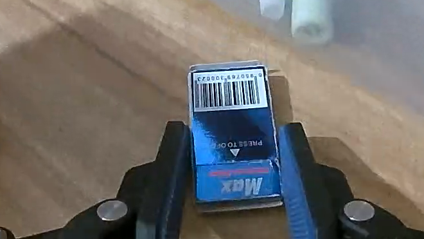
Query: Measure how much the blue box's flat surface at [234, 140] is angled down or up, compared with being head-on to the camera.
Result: 18° up
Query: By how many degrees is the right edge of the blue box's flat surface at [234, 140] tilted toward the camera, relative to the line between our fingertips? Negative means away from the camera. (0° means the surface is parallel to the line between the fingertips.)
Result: 1
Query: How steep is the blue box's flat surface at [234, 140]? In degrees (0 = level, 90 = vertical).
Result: 3°
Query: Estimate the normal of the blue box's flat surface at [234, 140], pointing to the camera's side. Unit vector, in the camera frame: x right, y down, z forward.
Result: (-0.06, -0.36, -0.93)
